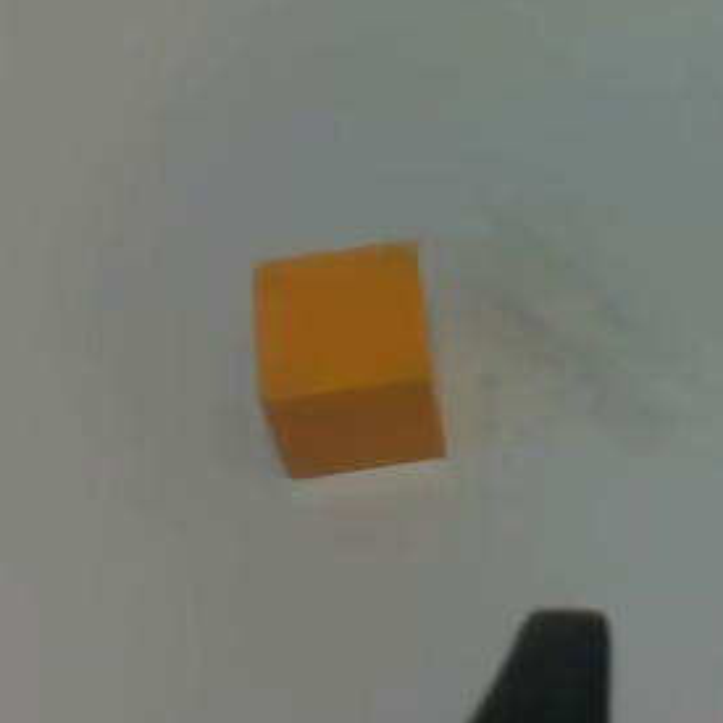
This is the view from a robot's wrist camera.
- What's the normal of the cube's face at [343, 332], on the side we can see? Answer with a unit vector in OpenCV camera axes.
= x=-0.15, y=-0.52, z=-0.84
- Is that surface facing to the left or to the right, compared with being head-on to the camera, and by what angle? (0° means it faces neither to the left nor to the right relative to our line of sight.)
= Left by 11 degrees
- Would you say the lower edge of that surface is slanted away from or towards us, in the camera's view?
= Towards
